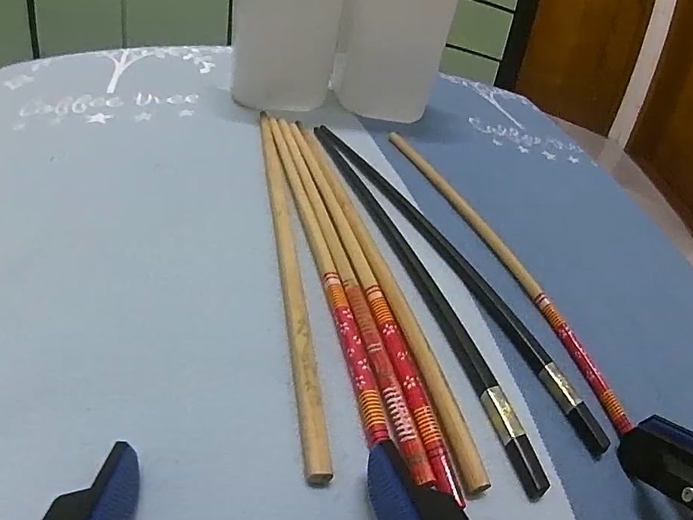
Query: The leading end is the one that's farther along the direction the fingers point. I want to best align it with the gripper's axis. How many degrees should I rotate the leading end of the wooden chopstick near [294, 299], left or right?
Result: Turn it 3 deg right
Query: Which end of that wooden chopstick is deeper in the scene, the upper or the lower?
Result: The upper end
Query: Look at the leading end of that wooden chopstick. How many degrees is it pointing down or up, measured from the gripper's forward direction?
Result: 33 deg up
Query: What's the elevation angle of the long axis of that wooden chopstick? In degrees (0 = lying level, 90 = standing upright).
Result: 1 deg
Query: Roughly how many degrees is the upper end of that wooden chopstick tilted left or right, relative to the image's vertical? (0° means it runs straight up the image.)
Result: 9 deg left
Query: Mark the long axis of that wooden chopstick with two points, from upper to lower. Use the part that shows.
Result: [263, 114] and [320, 485]
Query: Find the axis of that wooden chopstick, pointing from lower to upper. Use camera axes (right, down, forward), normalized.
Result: (-0.19, -0.65, 0.74)
